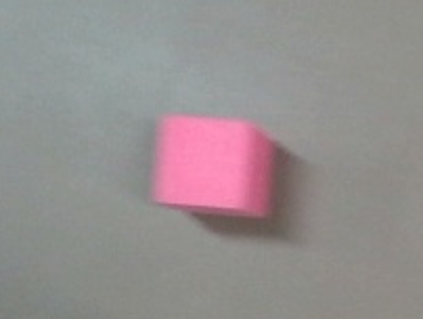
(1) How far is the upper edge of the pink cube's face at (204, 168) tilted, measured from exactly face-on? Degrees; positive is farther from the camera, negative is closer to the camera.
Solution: 11
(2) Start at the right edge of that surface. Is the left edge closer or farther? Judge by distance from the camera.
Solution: Farther.
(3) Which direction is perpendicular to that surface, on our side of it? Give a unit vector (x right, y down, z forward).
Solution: [-0.32, -0.18, -0.93]
